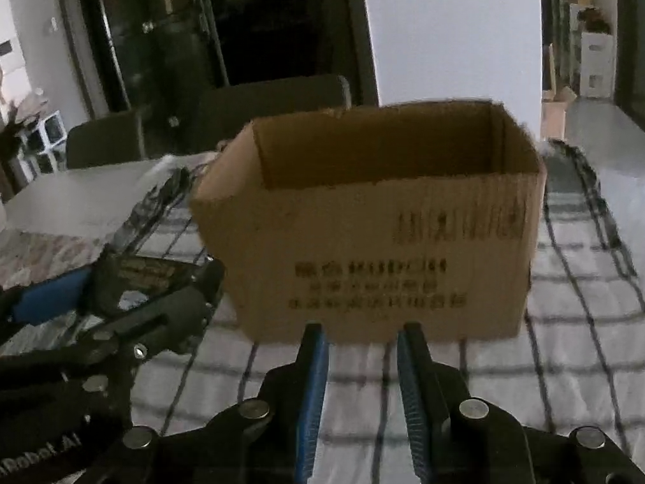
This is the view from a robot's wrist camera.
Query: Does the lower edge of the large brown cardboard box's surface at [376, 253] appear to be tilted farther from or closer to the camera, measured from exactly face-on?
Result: farther from the camera
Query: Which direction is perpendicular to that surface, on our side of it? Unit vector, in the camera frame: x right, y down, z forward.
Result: [-0.17, 0.63, -0.76]
